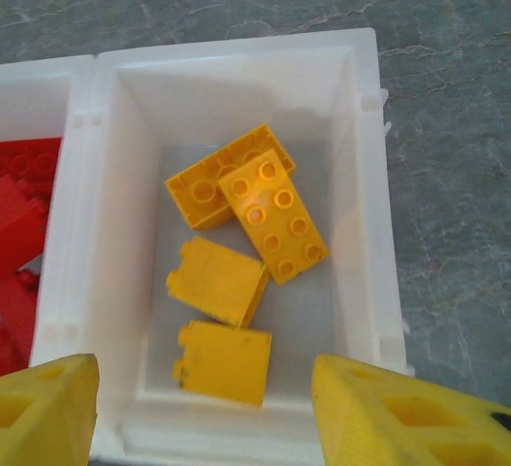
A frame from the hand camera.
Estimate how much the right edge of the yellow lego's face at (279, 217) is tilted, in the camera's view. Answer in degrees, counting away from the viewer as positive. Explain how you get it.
Normal (right, down, forward): (0.25, 0.07, -0.97)
Result: 18
